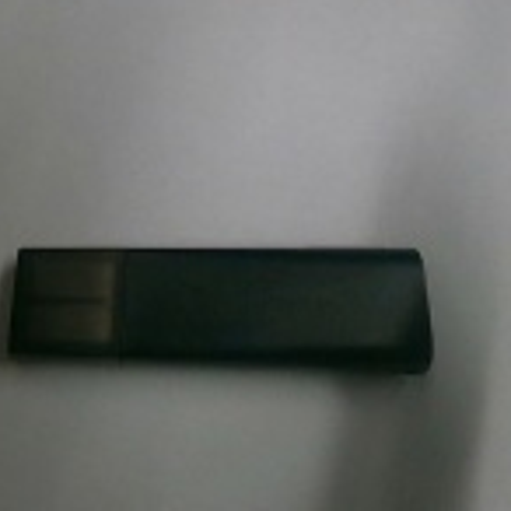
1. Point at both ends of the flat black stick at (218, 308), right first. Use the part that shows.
(430, 315) and (10, 301)
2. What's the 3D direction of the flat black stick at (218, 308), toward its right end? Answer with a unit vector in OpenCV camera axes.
[0.99, 0.03, 0.11]
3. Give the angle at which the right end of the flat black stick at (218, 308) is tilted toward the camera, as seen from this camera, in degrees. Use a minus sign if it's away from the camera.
-4
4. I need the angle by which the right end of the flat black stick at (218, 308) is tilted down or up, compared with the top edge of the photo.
down by 2°
